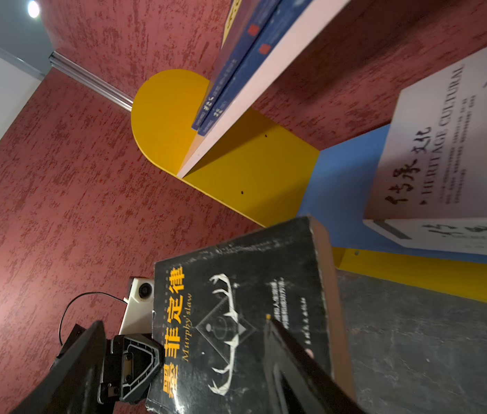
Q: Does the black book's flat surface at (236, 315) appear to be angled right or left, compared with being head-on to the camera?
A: left
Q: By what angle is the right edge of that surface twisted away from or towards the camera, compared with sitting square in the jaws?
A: towards the camera by 54°
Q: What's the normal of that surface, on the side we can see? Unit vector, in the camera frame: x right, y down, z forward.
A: [-0.66, -0.30, -0.69]
